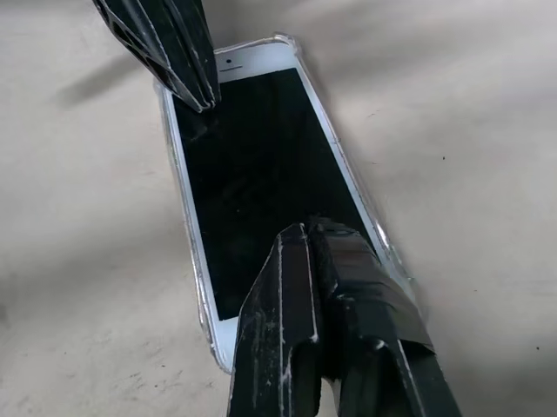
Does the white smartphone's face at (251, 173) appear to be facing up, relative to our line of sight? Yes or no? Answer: Yes.
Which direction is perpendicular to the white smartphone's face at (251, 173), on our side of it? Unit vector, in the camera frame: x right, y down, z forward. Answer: [-0.04, -0.38, -0.92]
